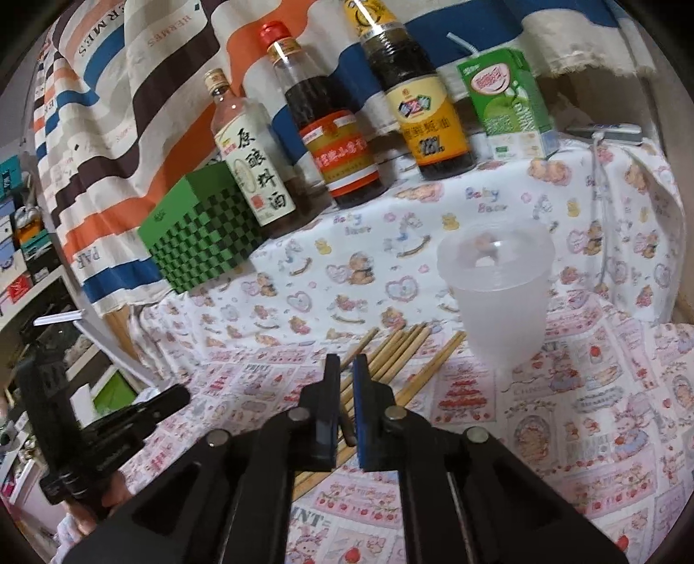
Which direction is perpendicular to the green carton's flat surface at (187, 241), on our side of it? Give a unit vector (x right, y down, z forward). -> x=-0.24, y=0.55, z=-0.80
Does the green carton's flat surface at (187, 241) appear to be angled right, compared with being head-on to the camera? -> no
